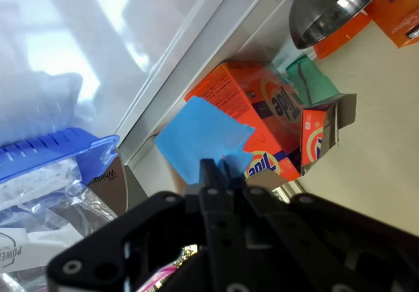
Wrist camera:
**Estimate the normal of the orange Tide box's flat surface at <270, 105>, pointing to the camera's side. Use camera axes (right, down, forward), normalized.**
x=0.66, y=-0.49, z=-0.57

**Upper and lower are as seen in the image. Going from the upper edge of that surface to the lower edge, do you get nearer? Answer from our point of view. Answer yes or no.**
yes

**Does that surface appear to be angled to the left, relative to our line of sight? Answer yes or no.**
no

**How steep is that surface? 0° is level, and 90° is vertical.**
88 deg

